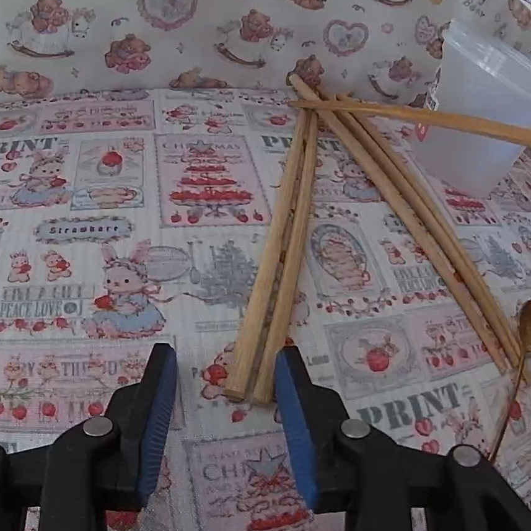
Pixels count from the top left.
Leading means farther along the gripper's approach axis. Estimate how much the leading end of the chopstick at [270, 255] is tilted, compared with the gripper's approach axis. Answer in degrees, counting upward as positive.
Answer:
36
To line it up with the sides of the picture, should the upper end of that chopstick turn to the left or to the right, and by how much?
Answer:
Turn it 14 degrees left.
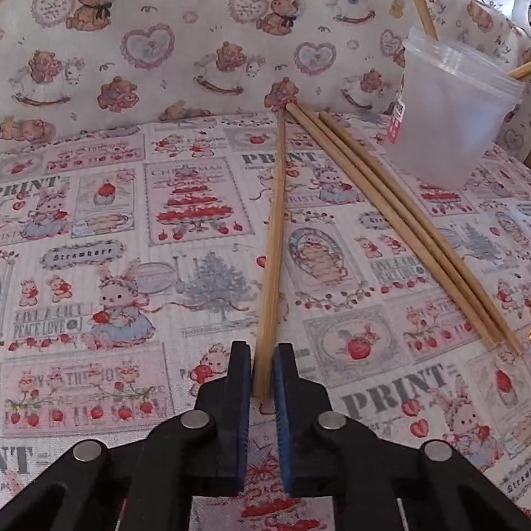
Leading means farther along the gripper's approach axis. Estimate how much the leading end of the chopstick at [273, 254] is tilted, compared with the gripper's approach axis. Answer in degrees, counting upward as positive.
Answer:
34
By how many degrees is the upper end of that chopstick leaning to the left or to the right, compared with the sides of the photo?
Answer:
5 degrees right.
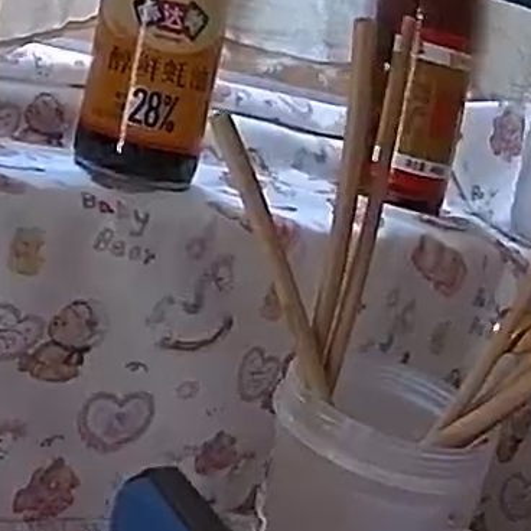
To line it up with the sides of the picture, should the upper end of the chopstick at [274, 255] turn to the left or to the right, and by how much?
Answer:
Turn it 20 degrees right.
